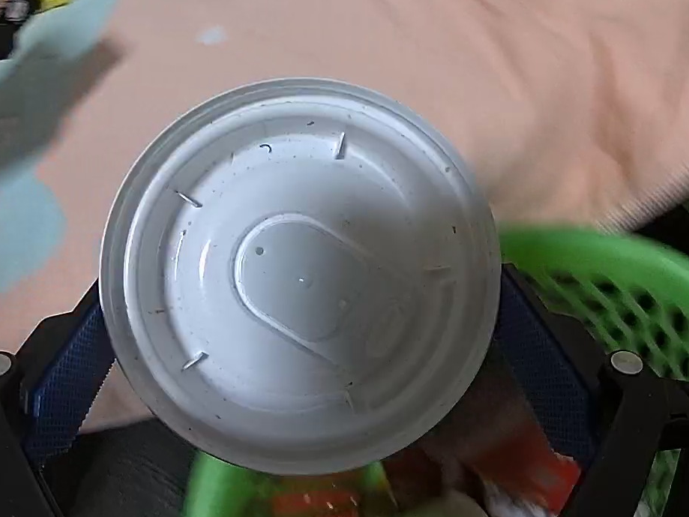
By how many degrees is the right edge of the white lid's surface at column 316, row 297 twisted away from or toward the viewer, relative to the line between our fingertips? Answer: Toward the viewer by 1 degree
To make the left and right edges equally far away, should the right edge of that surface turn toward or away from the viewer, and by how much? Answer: Turn it toward the viewer by 1 degree
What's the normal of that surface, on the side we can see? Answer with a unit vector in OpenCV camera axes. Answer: [0.08, -0.04, -1.00]
